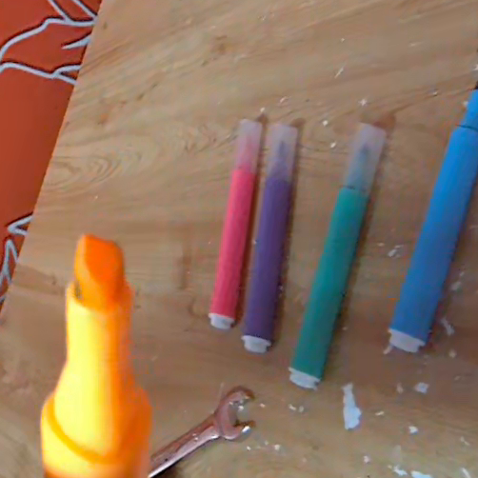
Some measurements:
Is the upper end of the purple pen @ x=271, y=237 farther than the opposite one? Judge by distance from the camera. Yes.
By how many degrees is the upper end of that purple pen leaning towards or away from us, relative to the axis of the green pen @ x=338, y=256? Away from us by 8°.
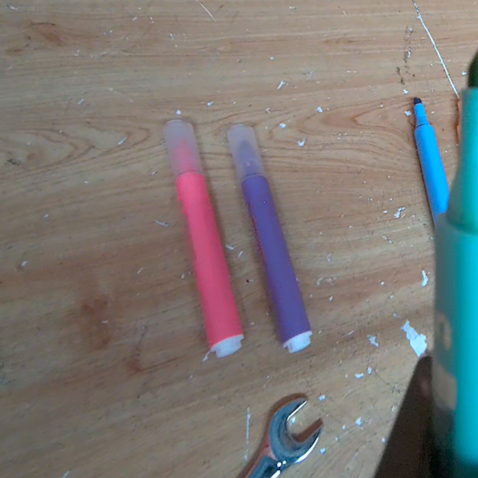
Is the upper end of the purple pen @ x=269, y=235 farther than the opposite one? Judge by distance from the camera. Yes.
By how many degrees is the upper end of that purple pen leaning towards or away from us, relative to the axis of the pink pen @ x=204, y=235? 0°.
